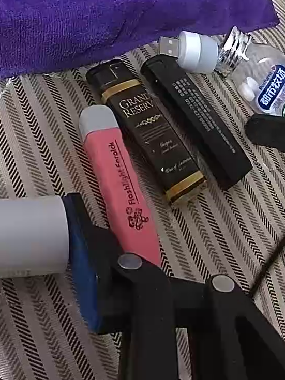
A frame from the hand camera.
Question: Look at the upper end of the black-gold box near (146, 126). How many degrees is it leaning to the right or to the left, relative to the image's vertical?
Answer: 34 degrees to the left

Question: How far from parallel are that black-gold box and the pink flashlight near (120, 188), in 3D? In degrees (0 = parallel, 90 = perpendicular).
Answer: 12 degrees

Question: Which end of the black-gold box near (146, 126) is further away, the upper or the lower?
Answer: the upper end

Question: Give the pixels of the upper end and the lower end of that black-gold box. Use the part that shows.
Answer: (100, 61) and (189, 193)

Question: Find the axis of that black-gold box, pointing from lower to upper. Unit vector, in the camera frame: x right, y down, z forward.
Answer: x=-0.52, y=-0.85, z=0.10

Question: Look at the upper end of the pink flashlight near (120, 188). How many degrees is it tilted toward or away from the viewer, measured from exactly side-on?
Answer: 16 degrees away from the viewer

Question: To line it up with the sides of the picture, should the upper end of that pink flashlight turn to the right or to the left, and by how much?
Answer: turn it 19 degrees to the right

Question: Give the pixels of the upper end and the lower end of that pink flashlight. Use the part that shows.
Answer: (89, 106) and (146, 271)

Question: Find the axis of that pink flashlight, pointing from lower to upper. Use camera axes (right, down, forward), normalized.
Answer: x=-0.35, y=-0.91, z=0.22

